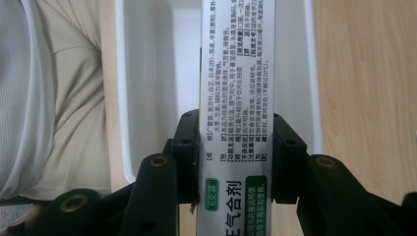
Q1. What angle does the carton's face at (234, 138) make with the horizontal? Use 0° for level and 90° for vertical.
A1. 6°

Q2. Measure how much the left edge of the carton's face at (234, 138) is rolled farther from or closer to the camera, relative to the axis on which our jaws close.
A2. 0°

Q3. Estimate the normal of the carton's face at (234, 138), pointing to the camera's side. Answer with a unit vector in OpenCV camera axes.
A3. [0.00, -0.03, -1.00]

